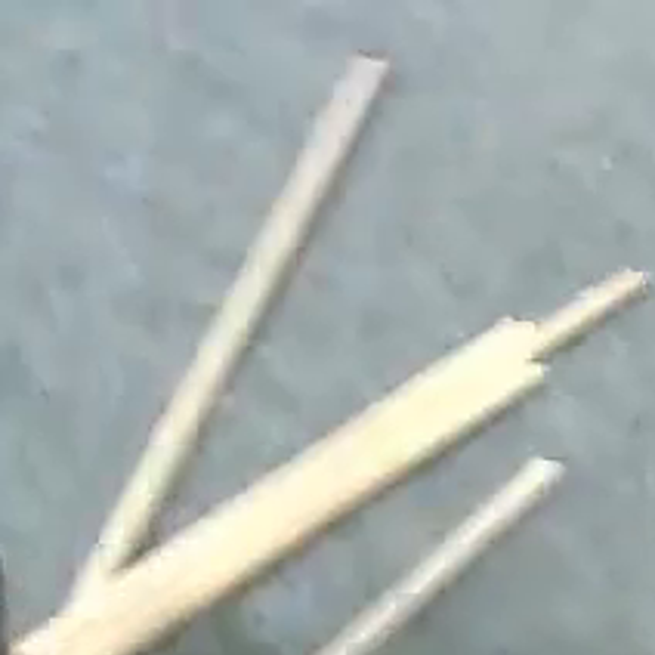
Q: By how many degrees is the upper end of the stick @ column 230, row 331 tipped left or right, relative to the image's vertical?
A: 28° right.
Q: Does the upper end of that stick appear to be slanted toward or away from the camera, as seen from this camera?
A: Away.
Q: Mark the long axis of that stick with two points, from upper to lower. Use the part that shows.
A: column 377, row 57 and column 84, row 605
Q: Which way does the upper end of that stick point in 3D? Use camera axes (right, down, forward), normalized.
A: x=0.41, y=-0.79, z=0.45
